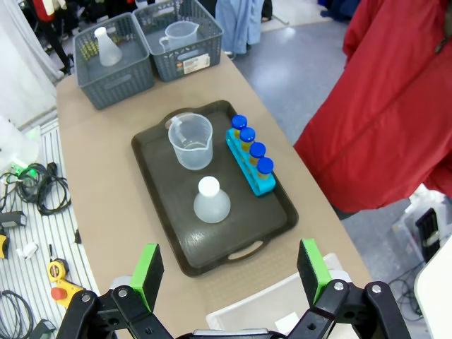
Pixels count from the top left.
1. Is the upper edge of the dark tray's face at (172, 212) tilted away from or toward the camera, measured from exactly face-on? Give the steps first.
Normal (right, down, forward): (0.00, -0.41, -0.91)
Result: Away from the camera
